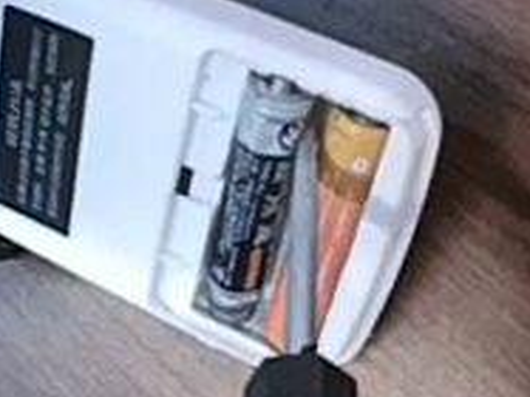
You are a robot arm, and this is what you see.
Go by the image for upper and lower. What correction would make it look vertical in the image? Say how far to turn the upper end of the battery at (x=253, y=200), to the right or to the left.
Turn it 13 deg left.
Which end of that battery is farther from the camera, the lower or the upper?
Lower.
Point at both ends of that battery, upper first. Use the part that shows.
(x=282, y=78) and (x=224, y=321)
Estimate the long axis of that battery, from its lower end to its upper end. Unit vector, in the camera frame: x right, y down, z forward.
[0.20, -0.82, -0.53]
